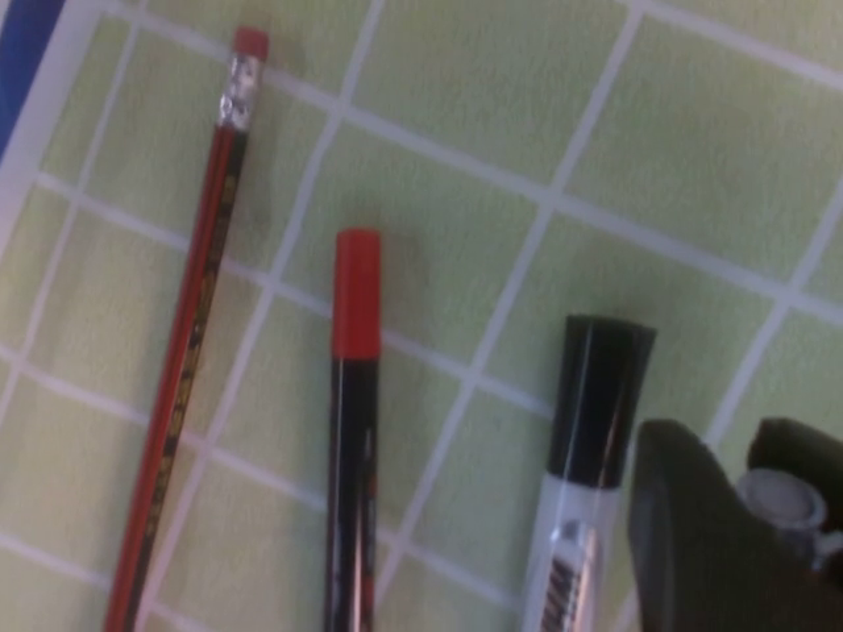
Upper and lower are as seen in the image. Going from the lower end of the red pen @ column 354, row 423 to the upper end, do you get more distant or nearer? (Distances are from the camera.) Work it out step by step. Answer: Ends: upper column 358, row 229; lower column 348, row 631
Axis, lower to upper (right, down, forward): x=0.03, y=-1.00, z=-0.07
Result: Nearer
